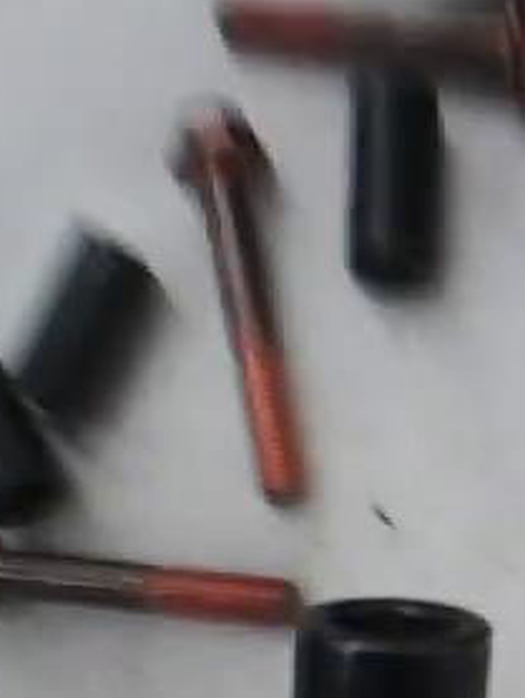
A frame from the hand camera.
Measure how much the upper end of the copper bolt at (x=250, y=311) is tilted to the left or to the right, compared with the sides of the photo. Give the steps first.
Ends: upper (x=206, y=105); lower (x=290, y=503)
Result: left by 12°

